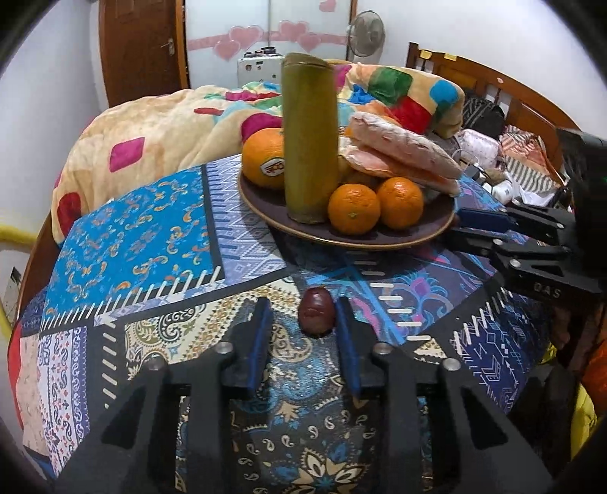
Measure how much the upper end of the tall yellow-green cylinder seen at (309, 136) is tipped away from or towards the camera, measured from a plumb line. Away from the camera by 13 degrees.
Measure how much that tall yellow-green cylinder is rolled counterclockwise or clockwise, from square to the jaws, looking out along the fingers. Counterclockwise by 3 degrees.
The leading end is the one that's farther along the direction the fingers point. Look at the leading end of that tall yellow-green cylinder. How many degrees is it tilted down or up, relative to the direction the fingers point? Down by 72 degrees.
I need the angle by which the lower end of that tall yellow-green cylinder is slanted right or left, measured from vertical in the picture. Right by 2 degrees.
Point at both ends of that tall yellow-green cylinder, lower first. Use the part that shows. (312, 223) and (306, 52)
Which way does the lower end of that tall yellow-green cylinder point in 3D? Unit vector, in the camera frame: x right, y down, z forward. [0.04, 0.83, 0.56]
